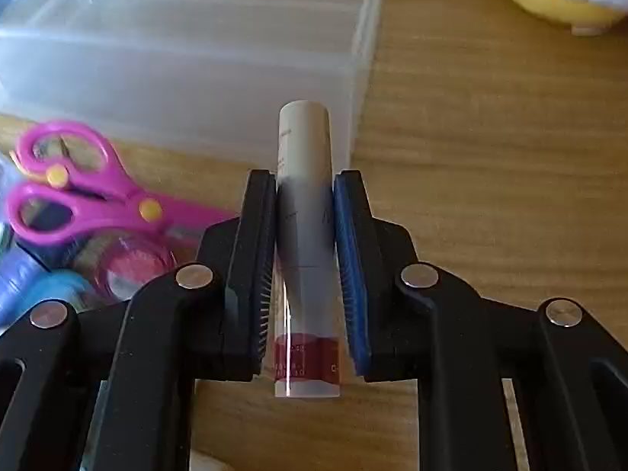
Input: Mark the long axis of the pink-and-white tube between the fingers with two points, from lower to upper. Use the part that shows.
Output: [310, 398] and [303, 101]
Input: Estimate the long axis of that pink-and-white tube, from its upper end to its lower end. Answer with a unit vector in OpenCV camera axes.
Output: [0.03, 0.93, -0.37]
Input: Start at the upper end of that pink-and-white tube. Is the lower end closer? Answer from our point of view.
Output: Yes.
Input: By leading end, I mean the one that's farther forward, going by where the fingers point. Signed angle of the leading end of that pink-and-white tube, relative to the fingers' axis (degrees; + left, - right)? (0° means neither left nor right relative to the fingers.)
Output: 1
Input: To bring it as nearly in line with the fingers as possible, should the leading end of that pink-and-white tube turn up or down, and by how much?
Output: Turn it down by 34°.
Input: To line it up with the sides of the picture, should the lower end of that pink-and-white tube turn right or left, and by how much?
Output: Turn it left by 1°.
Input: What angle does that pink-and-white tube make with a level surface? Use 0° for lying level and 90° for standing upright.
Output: 8°.
